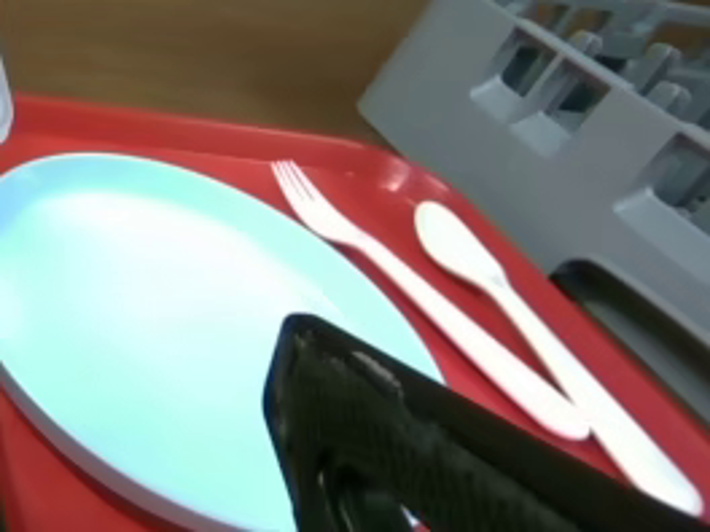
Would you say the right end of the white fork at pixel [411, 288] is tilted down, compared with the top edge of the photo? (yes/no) Yes
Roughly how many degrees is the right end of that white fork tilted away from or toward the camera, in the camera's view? 24° toward
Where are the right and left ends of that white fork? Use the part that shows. [587, 435] and [270, 169]
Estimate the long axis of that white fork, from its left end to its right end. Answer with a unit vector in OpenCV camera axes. (0.65, 0.62, -0.43)
